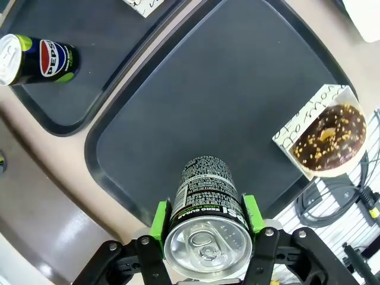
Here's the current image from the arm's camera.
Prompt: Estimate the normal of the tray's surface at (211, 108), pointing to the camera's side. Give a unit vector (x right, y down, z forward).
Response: x=-0.06, y=0.27, z=-0.96

